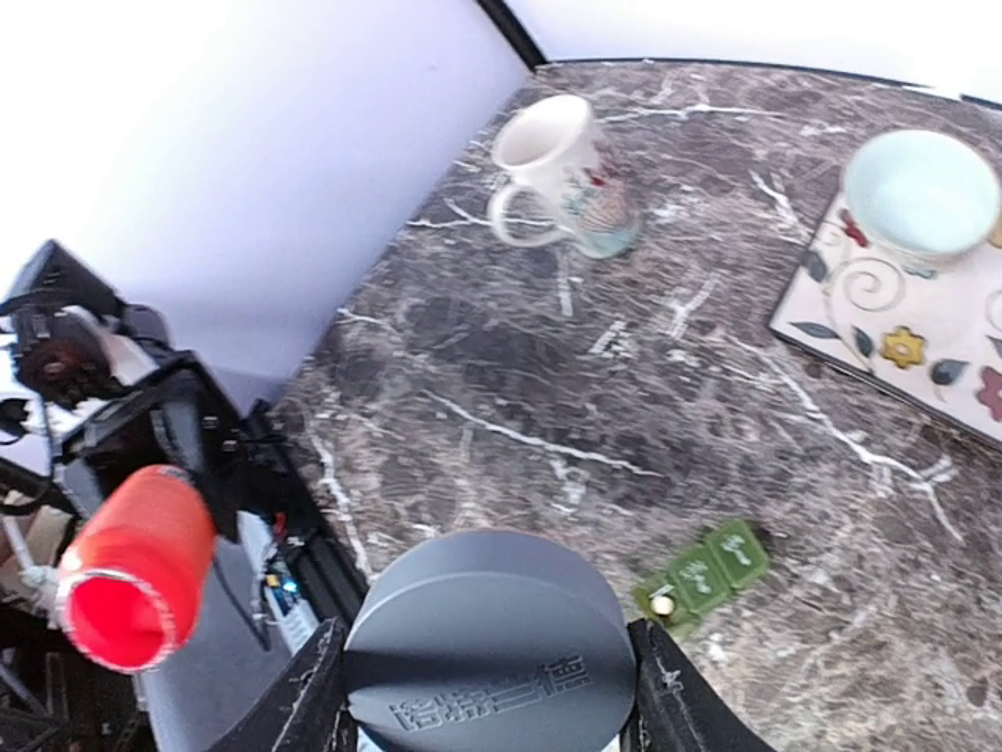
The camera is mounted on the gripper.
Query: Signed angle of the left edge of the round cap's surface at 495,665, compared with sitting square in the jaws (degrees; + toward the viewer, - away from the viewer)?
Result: -2
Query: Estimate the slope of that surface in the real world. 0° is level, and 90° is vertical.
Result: 49 degrees
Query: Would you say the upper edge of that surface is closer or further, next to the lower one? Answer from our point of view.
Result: Closer
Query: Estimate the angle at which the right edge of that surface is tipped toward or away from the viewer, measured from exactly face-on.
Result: Toward the viewer by 1 degree
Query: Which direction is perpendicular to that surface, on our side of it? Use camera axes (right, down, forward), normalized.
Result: (-0.01, 0.12, -0.99)
